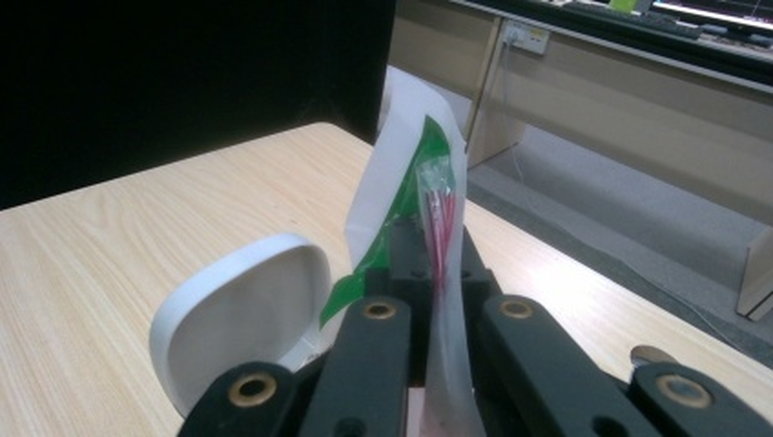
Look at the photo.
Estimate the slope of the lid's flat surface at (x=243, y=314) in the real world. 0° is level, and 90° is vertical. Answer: 87°
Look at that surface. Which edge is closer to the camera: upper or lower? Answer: upper
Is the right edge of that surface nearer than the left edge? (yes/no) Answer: no
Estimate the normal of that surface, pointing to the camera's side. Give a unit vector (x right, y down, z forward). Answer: x=0.78, y=0.49, z=-0.39
